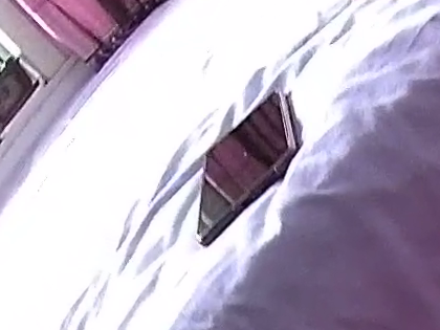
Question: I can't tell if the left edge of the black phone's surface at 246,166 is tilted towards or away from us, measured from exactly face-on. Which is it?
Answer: Away

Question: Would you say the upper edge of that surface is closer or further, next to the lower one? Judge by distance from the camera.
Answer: Further

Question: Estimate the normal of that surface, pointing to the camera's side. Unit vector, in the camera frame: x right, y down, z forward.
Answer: (-0.71, -0.65, -0.26)

